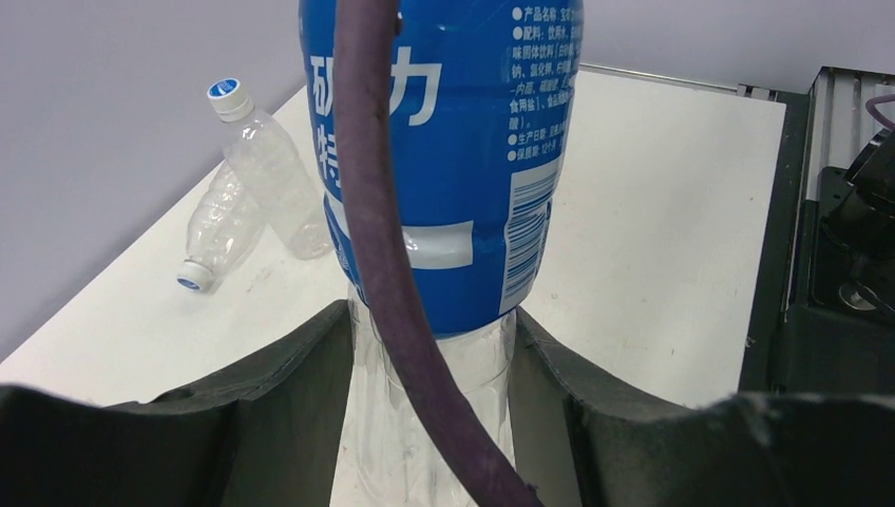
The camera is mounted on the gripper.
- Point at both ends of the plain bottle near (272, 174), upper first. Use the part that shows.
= (220, 81) and (319, 256)
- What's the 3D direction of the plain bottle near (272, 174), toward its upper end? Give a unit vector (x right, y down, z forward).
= (-0.16, -0.65, -0.75)
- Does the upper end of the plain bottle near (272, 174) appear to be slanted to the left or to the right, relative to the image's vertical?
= To the left
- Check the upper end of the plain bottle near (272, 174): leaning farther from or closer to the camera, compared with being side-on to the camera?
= Closer to the camera
